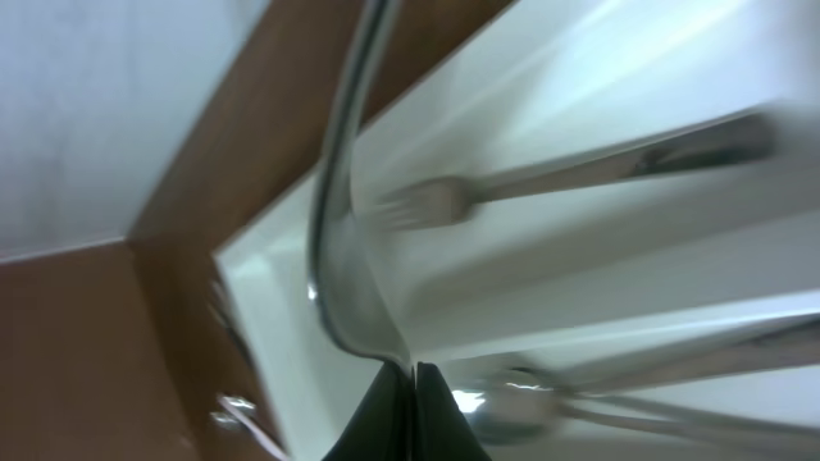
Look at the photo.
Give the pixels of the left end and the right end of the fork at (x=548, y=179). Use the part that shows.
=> (x=379, y=215) and (x=774, y=131)
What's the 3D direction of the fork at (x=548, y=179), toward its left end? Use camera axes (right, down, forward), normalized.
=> x=-0.72, y=0.12, z=0.69
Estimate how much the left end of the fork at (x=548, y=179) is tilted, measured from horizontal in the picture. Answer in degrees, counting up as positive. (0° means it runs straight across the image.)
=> -12
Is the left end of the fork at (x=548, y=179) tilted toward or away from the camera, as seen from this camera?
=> away
